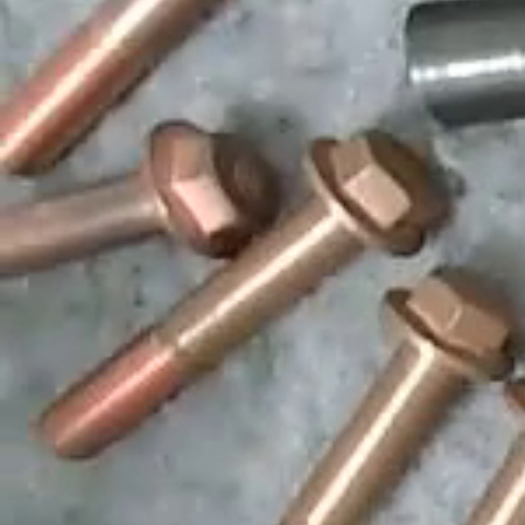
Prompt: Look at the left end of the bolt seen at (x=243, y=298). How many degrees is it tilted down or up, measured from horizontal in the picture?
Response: 39 degrees down

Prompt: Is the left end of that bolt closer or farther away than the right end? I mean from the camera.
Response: Farther away

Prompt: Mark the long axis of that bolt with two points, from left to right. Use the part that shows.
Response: (x=55, y=449) and (x=421, y=158)

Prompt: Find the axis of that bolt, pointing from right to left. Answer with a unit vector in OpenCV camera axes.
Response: (-0.65, 0.58, 0.49)

